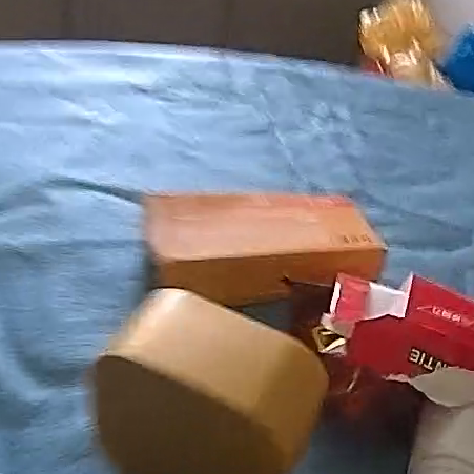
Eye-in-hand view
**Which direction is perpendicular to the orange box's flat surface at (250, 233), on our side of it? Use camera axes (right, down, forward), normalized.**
(0.14, -0.78, -0.61)

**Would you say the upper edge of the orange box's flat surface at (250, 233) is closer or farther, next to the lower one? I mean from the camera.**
Farther.

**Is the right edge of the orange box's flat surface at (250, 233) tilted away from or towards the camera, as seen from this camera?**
Away.

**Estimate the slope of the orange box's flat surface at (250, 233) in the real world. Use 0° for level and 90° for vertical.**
2°.

